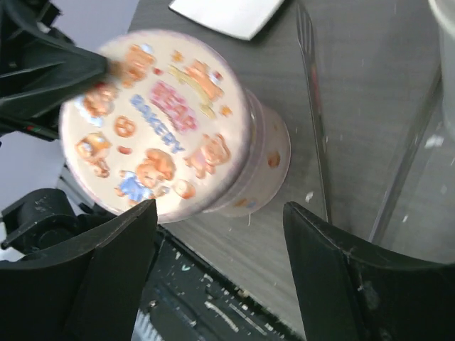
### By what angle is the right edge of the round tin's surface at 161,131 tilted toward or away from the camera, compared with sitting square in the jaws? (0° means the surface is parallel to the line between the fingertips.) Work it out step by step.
Normal (right, down, forward): (-0.05, 0.00, -1.00)
Line between the fingertips: (1.00, 0.00, 0.01)
Result: toward by 3°

